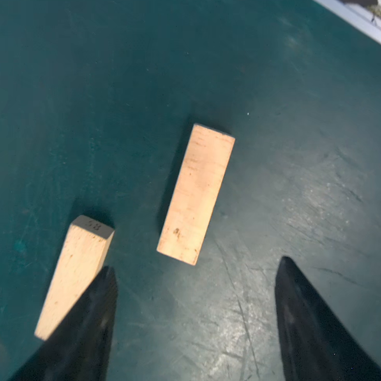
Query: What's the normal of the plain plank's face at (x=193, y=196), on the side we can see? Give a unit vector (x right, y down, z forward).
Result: x=-0.07, y=0.27, z=-0.96
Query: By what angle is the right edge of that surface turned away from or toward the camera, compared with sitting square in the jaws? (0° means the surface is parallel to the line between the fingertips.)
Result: 6 degrees toward
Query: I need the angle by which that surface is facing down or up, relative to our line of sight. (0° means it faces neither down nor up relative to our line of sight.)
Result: 17 degrees down
